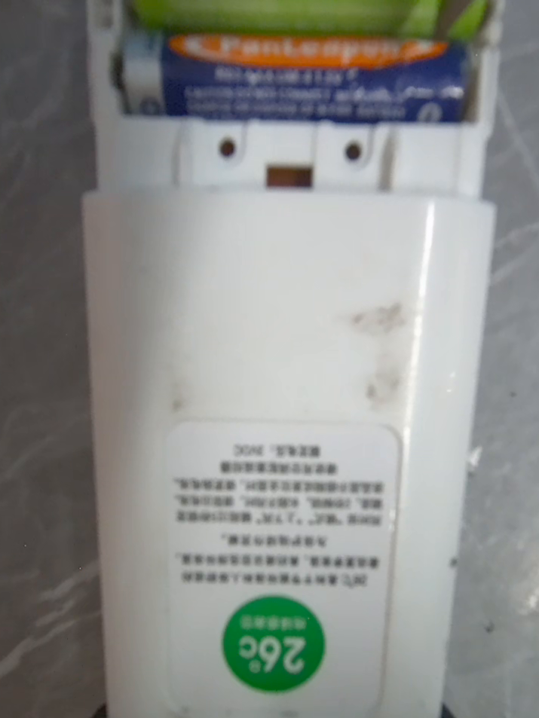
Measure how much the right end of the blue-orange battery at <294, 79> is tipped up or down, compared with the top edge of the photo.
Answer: Down by 2 degrees.
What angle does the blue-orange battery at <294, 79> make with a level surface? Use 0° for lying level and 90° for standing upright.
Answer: 7 degrees.
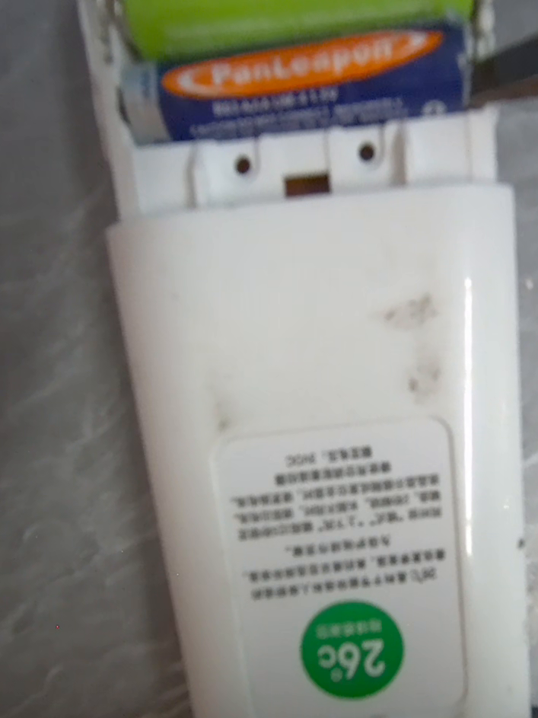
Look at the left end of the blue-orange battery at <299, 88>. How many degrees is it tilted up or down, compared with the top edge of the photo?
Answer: Down by 9 degrees.
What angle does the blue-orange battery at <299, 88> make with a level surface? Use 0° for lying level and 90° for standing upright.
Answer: 2 degrees.
